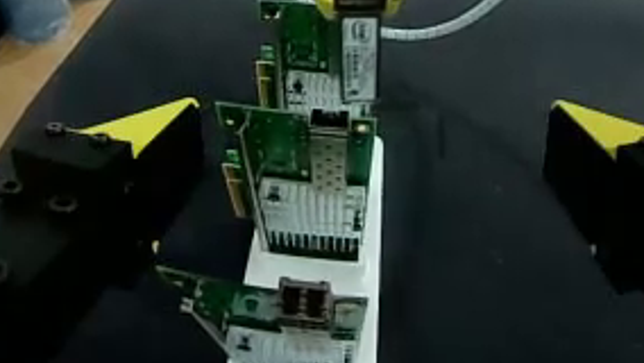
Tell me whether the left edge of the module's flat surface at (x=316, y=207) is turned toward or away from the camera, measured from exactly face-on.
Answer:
Away
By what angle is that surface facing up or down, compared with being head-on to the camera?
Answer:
Down by 59°
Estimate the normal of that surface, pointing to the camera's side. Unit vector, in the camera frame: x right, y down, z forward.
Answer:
[-0.08, 0.83, -0.56]
